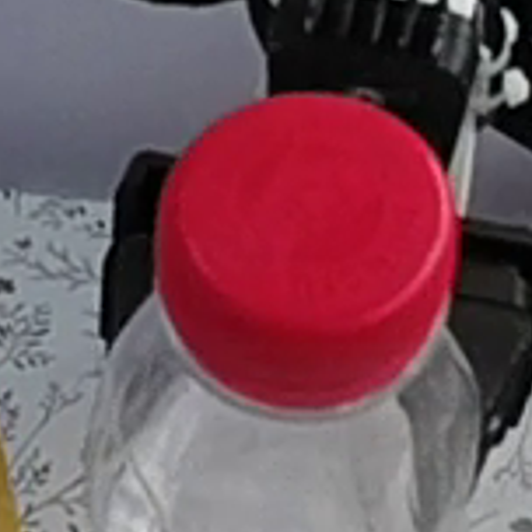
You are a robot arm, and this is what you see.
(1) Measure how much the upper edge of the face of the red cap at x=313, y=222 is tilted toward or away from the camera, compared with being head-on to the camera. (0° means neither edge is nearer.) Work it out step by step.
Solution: Normal (right, down, forward): (-0.09, -0.38, -0.92)
Result: away from the camera by 25°
